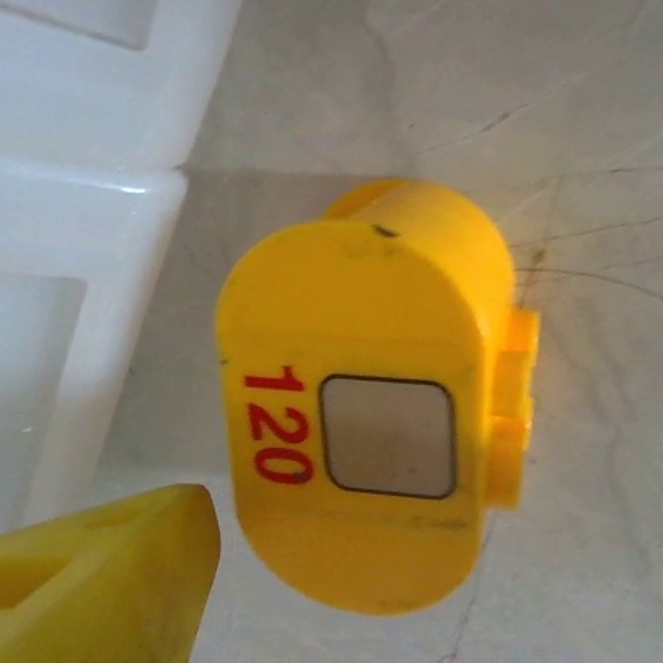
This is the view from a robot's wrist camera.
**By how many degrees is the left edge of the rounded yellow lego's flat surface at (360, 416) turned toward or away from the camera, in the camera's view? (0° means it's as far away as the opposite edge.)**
away by 21°

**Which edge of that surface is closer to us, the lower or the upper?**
upper

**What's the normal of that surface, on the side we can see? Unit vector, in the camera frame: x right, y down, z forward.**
(-0.36, 0.39, -0.85)

